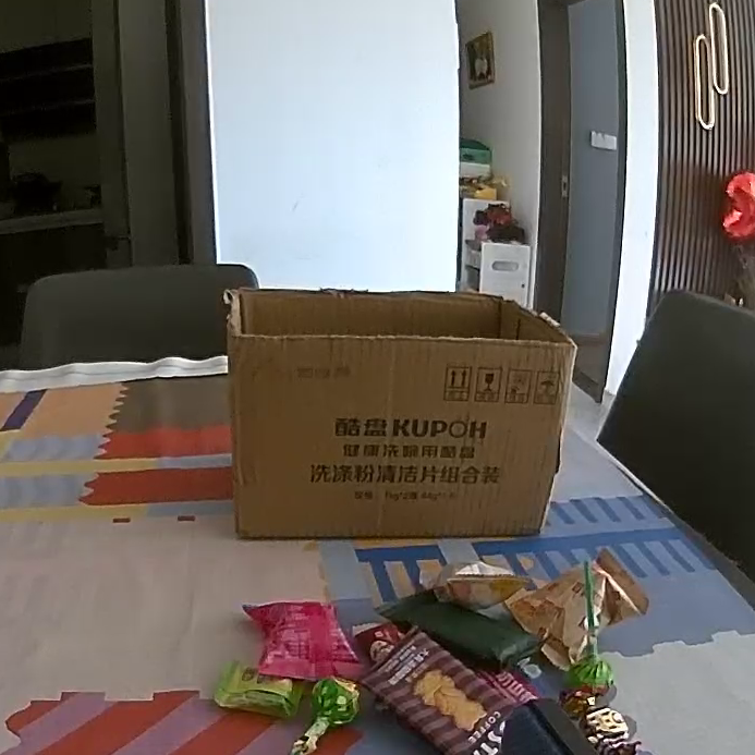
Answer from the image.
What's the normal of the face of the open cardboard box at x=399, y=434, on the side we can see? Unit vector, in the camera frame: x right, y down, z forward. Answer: (0.14, 0.34, -0.93)
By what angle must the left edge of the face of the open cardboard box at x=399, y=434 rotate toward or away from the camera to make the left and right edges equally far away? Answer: Turn it 10 degrees away from the camera
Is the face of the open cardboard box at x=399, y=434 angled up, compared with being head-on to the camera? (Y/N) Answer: N
